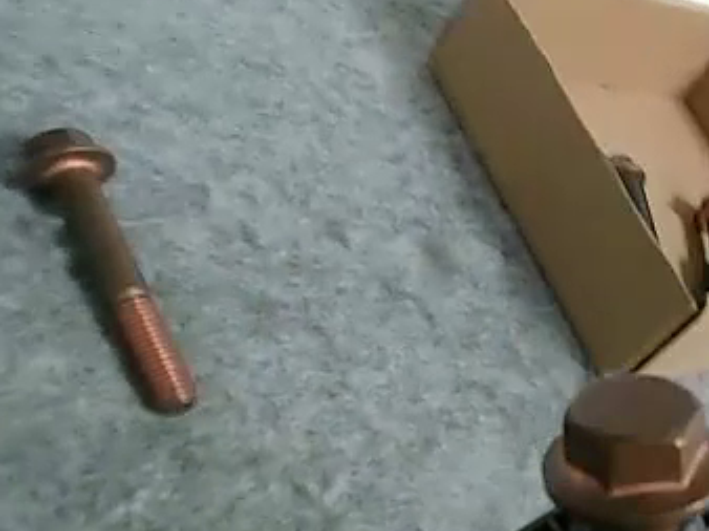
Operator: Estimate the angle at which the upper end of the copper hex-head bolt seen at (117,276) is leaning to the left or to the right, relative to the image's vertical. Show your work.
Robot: Ends: upper (51,130); lower (179,412)
Result: left by 24°
